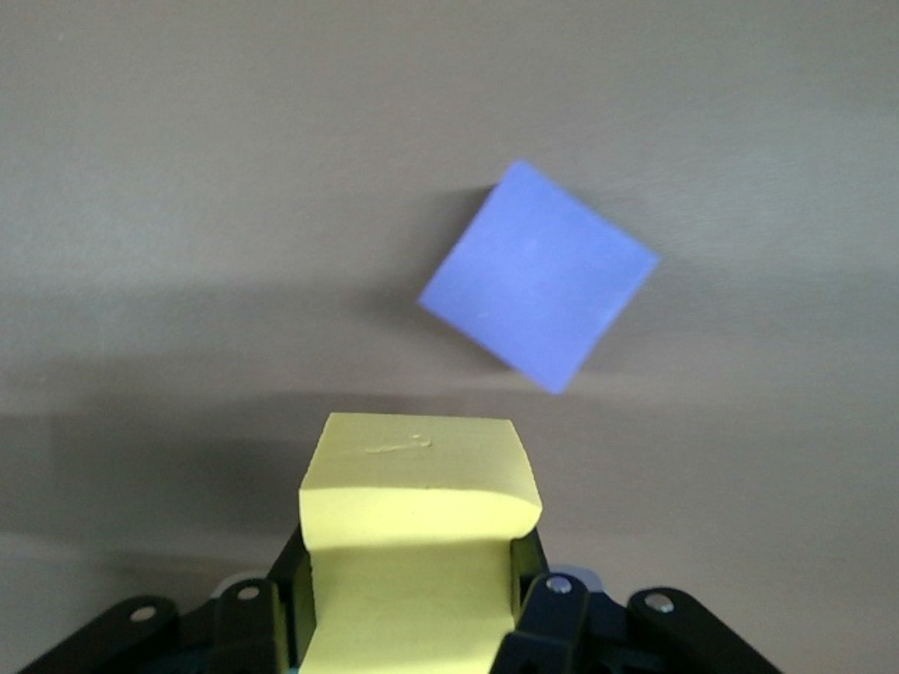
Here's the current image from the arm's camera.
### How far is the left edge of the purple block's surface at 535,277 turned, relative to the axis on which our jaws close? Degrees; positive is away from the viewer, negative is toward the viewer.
2

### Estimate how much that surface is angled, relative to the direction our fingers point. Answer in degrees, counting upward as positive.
-2

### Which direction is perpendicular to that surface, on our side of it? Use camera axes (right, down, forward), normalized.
[-0.03, 0.14, -0.99]

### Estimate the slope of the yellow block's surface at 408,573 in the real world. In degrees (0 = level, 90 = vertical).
6 degrees.

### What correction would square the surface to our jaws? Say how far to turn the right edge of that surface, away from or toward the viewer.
Turn it 5 degrees toward the viewer.

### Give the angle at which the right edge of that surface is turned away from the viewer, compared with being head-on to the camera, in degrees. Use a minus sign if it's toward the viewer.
1

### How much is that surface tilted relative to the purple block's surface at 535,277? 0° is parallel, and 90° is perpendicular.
7 degrees.

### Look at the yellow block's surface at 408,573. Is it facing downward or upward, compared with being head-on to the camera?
Down.

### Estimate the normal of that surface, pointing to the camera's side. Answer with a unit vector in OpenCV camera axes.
[0.08, 0.10, -0.99]

